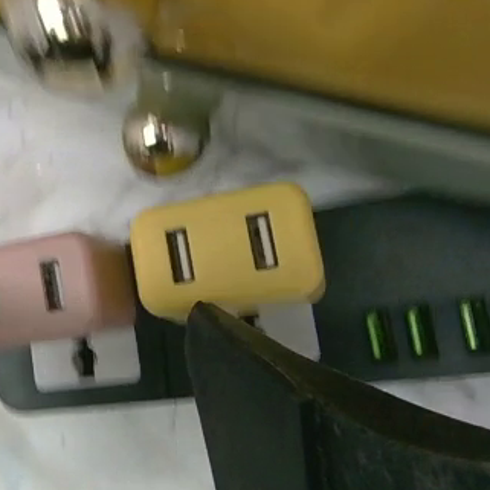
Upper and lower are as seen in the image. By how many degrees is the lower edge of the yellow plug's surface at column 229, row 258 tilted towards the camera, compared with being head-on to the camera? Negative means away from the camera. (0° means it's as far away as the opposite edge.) 2
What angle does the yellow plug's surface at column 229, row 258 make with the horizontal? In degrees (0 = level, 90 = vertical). 2 deg
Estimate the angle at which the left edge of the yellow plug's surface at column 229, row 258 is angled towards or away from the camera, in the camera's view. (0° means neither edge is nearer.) 4 deg away from the camera
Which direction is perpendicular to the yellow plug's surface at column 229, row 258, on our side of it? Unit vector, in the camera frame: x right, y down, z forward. [-0.04, -0.05, -1.00]
